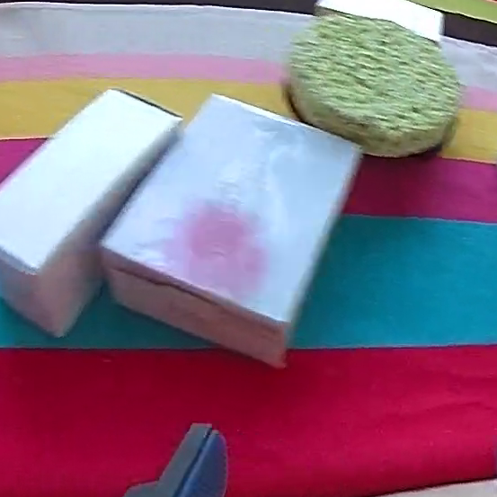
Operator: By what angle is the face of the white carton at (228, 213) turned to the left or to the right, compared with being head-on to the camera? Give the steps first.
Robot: Normal (right, down, forward): (0.10, -0.57, -0.82)
Result: to the right by 5°
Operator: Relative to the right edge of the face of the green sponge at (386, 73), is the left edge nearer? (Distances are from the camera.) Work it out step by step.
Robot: Normal (right, down, forward): (0.11, -0.49, -0.87)
Result: yes
